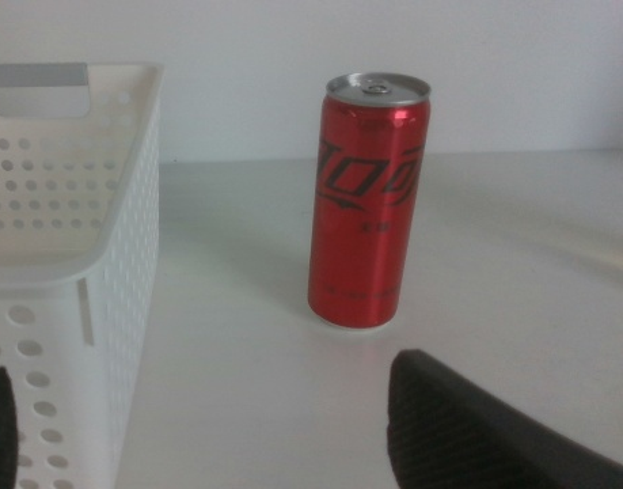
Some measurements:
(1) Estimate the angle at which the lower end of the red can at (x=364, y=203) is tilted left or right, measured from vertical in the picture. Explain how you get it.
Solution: Ends: lower (x=350, y=327); upper (x=379, y=73)
Result: Left by 7°.
